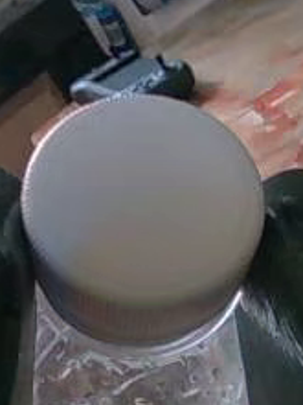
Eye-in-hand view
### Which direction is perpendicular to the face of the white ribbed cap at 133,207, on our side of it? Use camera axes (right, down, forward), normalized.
x=0.03, y=-0.41, z=-0.91

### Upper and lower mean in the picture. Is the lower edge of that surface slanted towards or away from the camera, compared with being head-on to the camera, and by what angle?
24° towards the camera.

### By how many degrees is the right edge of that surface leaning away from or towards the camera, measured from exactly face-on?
1° away from the camera.

